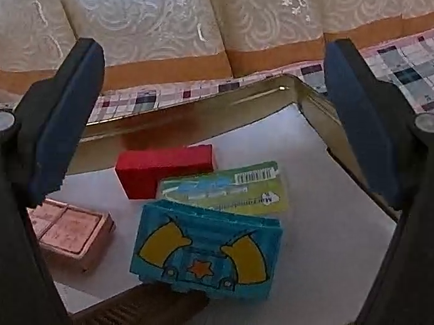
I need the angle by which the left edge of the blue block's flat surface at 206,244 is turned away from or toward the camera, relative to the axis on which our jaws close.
Away by 9 deg
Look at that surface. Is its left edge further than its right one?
Yep
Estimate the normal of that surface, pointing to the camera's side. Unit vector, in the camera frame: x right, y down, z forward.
x=-0.15, y=-0.04, z=-0.99
